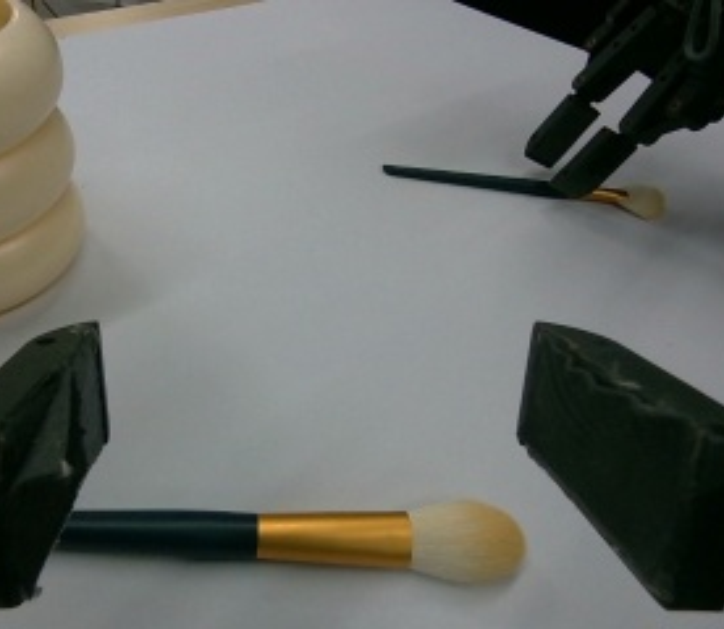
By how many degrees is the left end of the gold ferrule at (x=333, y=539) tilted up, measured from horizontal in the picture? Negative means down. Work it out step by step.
Ends: left (x=257, y=535); right (x=411, y=543)
Result: 3
